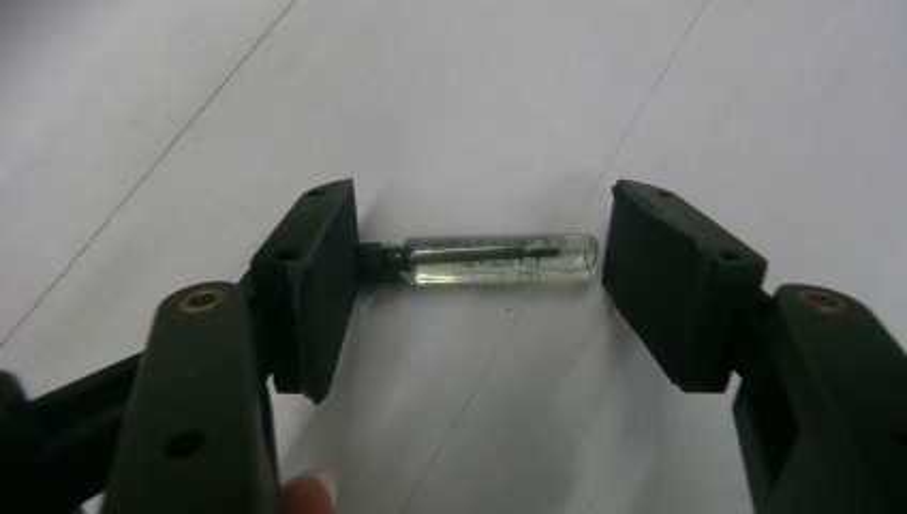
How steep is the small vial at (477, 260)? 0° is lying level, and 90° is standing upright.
3°

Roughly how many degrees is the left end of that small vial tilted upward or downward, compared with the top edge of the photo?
down by 1°

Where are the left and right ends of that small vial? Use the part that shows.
(360, 262) and (598, 257)

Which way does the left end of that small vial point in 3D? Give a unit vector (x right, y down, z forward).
x=-1.00, y=0.02, z=0.02

